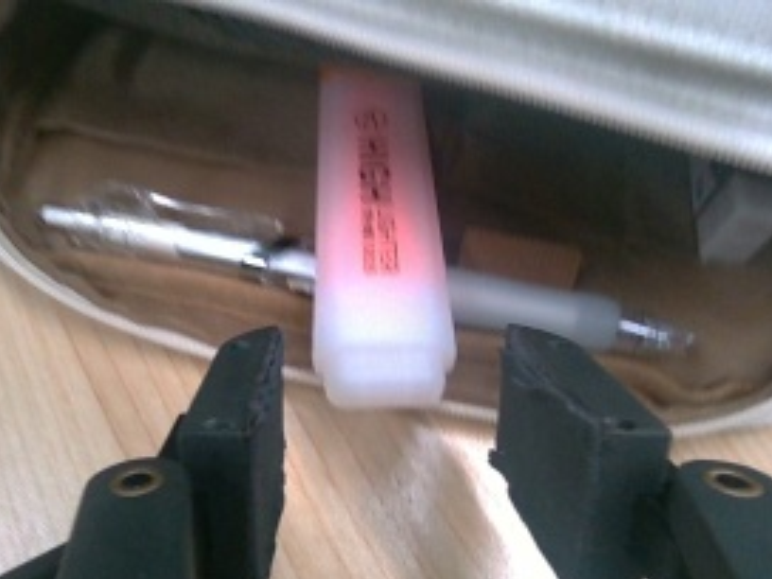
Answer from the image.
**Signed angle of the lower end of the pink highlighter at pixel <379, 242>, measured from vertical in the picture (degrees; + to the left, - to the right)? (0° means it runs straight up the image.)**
-3

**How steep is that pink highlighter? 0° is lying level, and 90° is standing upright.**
2°.

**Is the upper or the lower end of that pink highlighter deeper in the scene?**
Upper.

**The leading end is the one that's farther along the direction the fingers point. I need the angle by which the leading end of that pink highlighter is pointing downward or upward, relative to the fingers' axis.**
Up by 44°.

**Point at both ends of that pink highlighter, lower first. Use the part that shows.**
<388, 406> and <369, 64>

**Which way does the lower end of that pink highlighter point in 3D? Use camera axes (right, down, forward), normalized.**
x=0.05, y=0.84, z=-0.54

